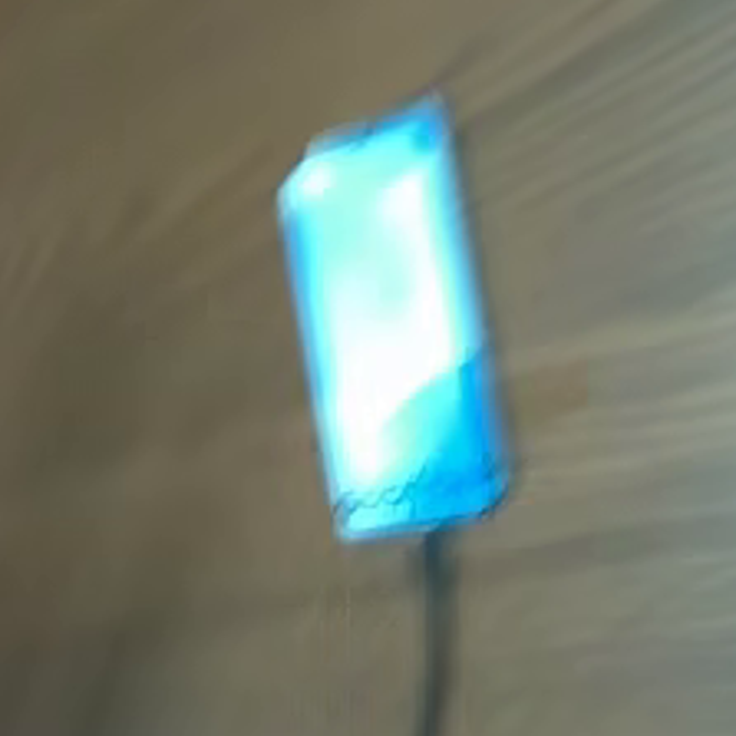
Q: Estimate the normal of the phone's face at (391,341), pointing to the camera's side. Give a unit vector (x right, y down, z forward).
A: [-0.58, 0.02, -0.82]
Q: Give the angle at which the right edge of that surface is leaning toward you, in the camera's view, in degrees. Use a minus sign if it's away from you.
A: 34
